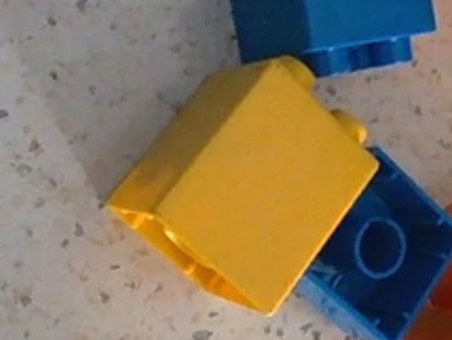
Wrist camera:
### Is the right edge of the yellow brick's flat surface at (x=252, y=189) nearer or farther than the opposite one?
farther

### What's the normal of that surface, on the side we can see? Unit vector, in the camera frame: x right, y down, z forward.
[0.38, 0.00, -0.92]

